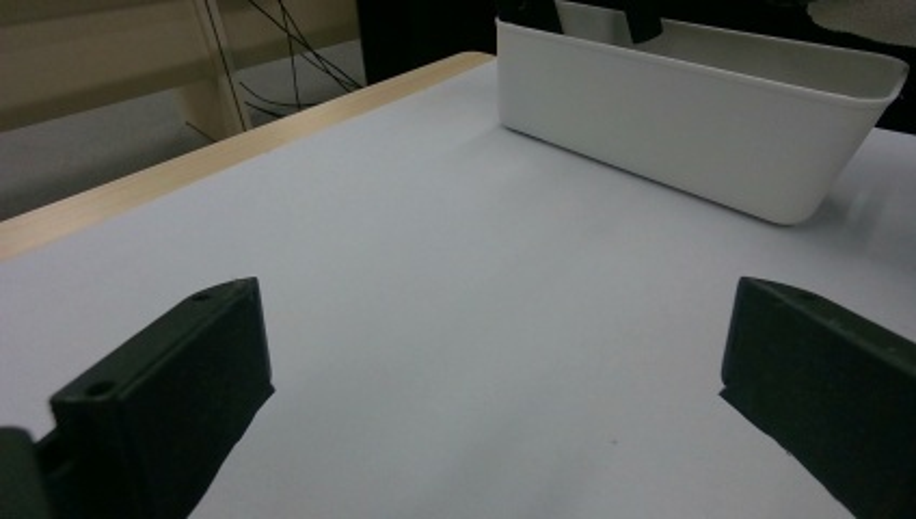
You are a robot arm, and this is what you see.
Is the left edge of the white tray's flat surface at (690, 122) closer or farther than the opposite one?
farther
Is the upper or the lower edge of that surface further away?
the lower edge
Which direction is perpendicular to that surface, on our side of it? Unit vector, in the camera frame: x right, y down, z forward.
(-0.64, 0.52, -0.56)
